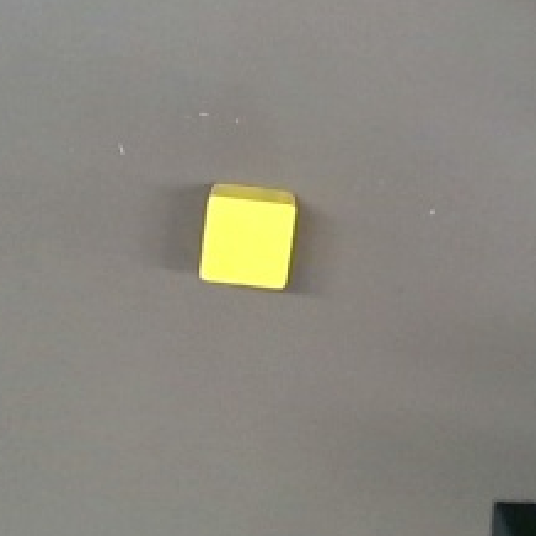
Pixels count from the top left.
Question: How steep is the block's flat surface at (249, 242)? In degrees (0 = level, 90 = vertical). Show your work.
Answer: Normal (right, down, forward): (-0.01, 0.24, -0.97)
Up: (-0.02, 0.24, -0.97)
Result: 0°.

